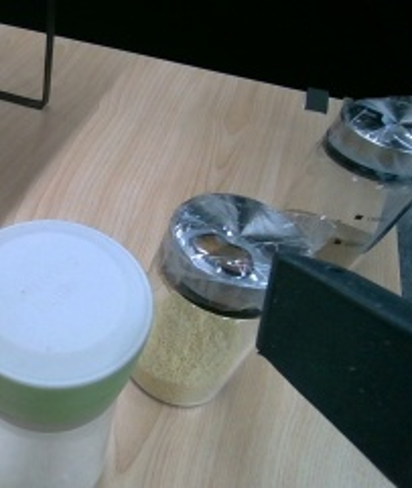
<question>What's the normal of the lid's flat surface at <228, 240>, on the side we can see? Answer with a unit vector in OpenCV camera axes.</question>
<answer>[0.37, -0.57, -0.73]</answer>
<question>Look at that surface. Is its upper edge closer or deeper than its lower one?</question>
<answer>Deeper.</answer>
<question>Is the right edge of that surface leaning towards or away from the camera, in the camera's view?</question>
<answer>Away.</answer>
